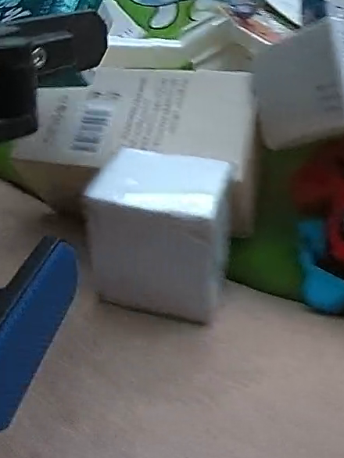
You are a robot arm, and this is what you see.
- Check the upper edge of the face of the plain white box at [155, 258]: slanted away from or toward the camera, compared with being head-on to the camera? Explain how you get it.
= Normal (right, down, forward): [-0.27, 0.56, -0.78]
Result: Toward the camera.
